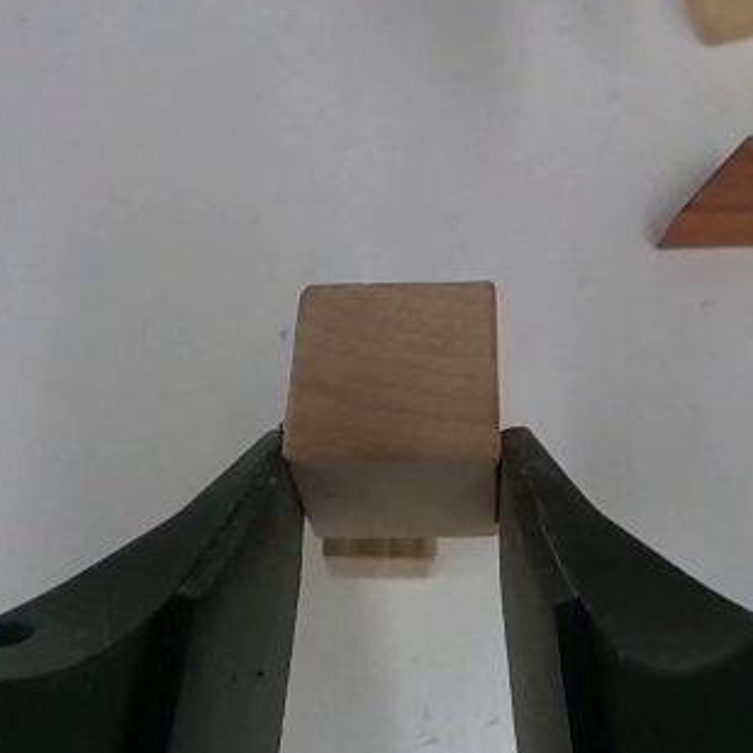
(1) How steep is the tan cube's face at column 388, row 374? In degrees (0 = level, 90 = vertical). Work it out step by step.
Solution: Normal (right, down, forward): [-0.11, -0.47, -0.88]
Up: [-0.01, -0.29, -0.96]
Result: 13°
